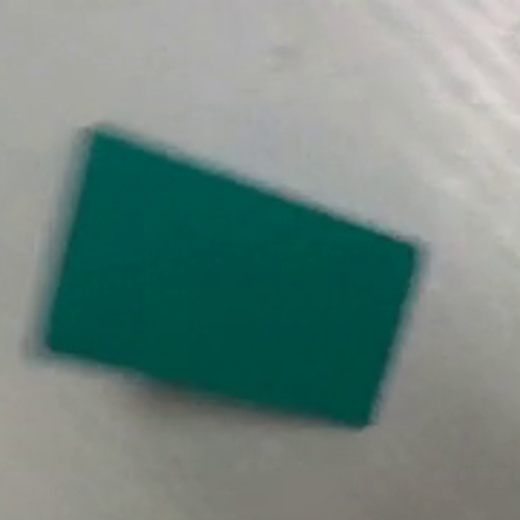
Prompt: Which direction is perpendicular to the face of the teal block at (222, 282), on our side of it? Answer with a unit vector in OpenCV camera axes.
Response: [0.51, 0.14, -0.85]

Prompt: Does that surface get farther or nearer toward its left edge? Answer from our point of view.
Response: Nearer

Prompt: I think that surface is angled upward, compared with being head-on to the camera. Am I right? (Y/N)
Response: N

